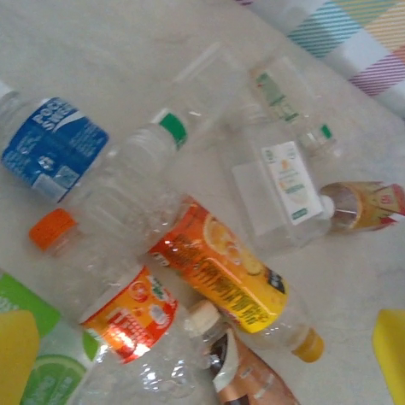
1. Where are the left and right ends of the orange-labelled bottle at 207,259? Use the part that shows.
101,175 and 322,351
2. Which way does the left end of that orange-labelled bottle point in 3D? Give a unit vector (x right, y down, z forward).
(-0.71, -0.62, -0.32)
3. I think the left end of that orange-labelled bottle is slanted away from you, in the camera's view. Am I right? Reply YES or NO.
NO
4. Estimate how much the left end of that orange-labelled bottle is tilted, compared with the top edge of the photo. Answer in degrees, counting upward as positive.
38
